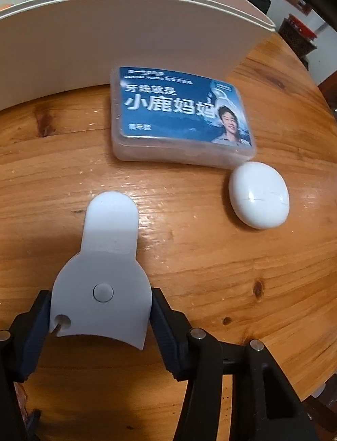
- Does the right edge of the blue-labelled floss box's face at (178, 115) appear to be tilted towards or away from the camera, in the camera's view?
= Away
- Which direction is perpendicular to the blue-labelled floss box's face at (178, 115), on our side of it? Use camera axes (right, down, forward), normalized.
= (0.28, -0.06, -0.96)
